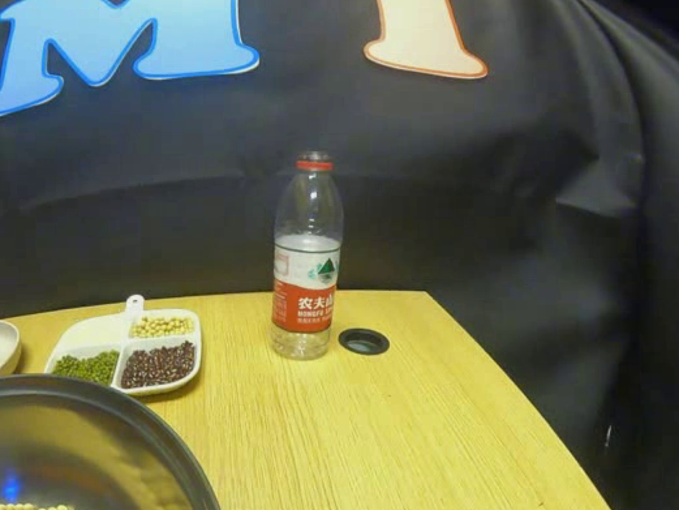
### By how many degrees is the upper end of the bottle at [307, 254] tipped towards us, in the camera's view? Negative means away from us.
8

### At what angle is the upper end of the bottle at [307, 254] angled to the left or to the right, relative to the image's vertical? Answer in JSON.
{"direction": "right", "degrees": 4}

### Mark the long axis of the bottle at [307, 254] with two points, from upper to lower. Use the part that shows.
[314, 151] and [299, 359]

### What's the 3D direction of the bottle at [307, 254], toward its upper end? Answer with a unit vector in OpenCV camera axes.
(0.10, -0.99, -0.12)

